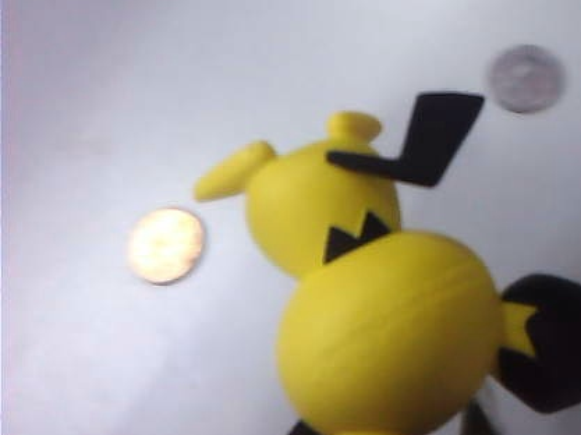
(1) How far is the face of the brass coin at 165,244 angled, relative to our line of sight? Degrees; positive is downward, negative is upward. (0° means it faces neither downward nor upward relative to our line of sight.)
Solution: -18
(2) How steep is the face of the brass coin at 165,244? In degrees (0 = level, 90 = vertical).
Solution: 1 degree
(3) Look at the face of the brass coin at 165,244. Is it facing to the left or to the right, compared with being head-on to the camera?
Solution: To the left
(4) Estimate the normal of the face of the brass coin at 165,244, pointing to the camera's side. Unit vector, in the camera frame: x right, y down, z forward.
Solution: x=-0.45, y=-0.27, z=-0.85
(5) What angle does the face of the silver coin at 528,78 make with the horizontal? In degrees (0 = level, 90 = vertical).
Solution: 0 degrees
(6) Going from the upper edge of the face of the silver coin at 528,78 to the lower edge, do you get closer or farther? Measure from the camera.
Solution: Closer
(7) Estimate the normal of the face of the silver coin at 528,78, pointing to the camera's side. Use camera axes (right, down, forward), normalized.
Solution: x=-0.43, y=-0.27, z=-0.86
